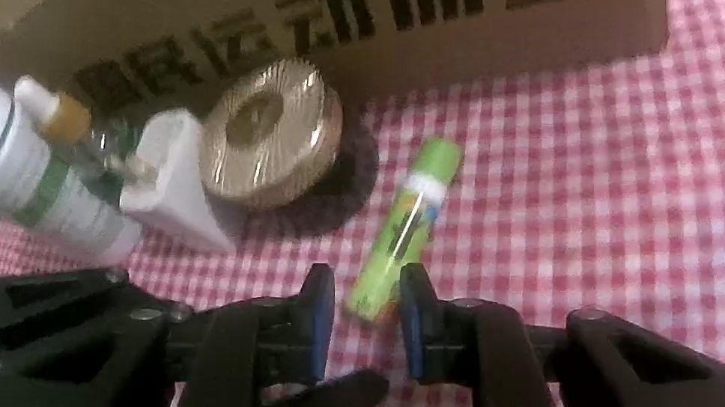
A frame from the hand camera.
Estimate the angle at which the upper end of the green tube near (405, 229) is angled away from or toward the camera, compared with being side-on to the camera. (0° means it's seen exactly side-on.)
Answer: 10° away from the camera
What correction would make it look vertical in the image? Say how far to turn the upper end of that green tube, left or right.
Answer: turn it 27° left
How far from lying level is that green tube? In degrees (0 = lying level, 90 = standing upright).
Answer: 1°
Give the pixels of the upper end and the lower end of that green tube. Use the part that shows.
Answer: (451, 139) and (358, 318)
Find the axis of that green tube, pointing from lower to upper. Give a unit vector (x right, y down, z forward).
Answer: [0.47, -0.87, 0.18]
